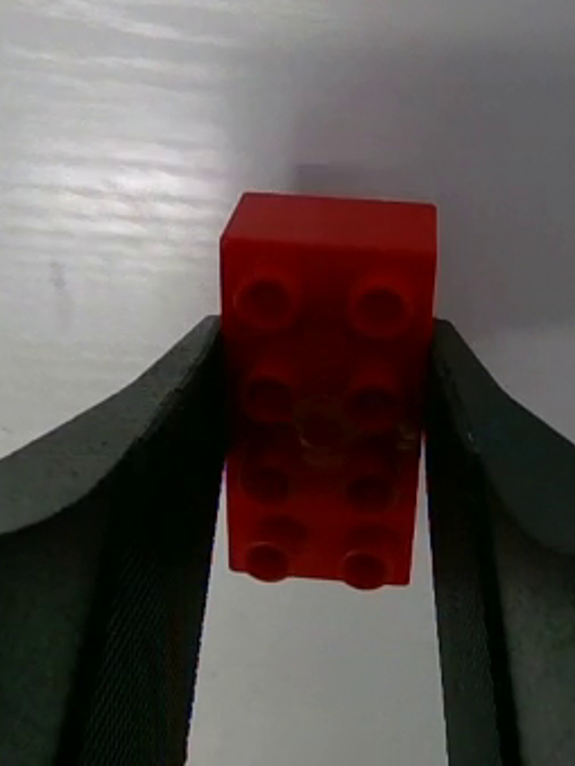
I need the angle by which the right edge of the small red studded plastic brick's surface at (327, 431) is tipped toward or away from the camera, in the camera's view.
7° toward the camera

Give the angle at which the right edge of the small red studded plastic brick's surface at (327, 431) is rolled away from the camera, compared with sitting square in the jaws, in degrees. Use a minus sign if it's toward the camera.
-3

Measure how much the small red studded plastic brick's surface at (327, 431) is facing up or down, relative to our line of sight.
34° down

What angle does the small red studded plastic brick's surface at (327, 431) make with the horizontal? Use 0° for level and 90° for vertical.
2°

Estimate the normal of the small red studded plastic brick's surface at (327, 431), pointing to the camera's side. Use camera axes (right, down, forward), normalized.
[-0.14, 0.51, -0.85]

